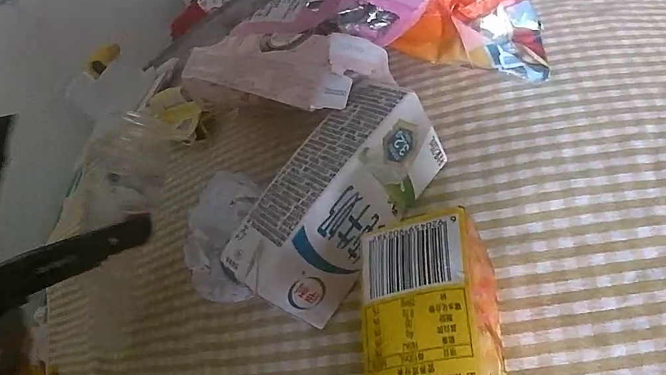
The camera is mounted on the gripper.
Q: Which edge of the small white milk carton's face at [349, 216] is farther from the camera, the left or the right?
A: right
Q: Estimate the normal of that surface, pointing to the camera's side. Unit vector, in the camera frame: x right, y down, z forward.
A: x=0.58, y=0.29, z=-0.76
